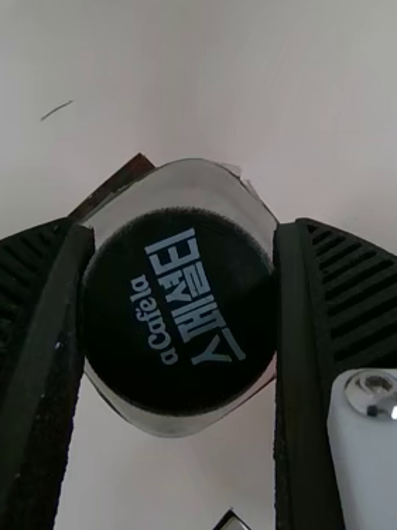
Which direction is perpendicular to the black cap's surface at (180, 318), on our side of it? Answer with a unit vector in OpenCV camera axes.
(0.03, 0.20, -0.98)

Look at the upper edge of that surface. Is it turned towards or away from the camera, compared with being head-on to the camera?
Towards

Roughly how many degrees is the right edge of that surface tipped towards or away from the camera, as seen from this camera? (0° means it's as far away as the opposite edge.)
0 degrees

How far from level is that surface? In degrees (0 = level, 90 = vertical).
17 degrees

